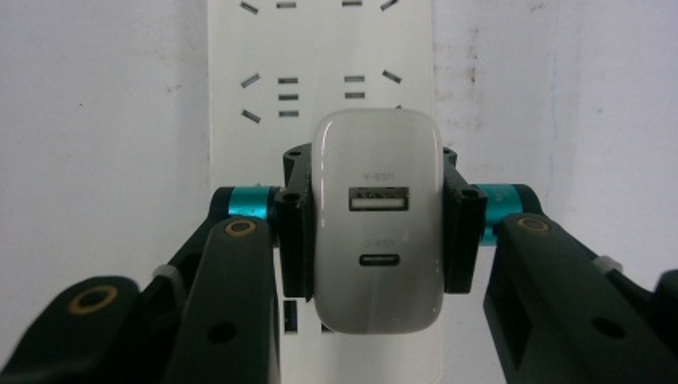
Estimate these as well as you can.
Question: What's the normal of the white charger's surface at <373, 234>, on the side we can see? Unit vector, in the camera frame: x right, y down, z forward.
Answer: (-0.01, 0.03, -1.00)

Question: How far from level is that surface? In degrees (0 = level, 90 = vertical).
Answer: 2°

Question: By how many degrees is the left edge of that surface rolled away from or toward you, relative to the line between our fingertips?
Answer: 1° away from me

